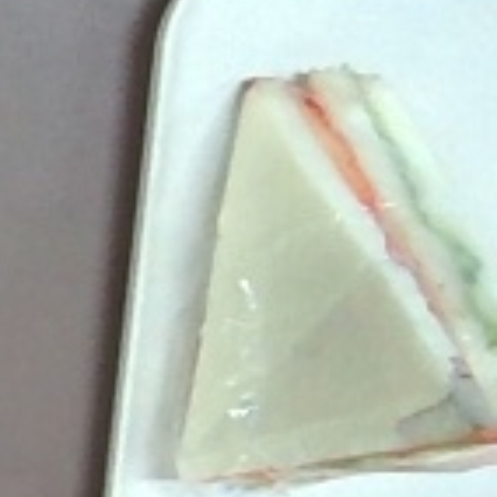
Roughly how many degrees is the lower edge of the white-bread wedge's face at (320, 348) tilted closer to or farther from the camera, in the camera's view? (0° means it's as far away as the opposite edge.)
Closer by 2 deg
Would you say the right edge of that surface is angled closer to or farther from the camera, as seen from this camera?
Closer
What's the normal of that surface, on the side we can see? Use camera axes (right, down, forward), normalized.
(-0.76, -0.05, -0.65)
